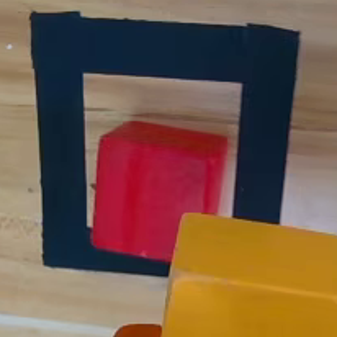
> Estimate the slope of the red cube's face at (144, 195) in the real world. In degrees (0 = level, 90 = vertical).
3°
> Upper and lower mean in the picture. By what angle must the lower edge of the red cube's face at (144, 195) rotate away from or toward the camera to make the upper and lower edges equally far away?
Turn it 15° toward the camera
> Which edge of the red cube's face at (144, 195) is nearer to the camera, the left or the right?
The right edge
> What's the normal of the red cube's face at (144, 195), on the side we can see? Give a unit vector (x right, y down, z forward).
[-0.29, 0.21, -0.93]
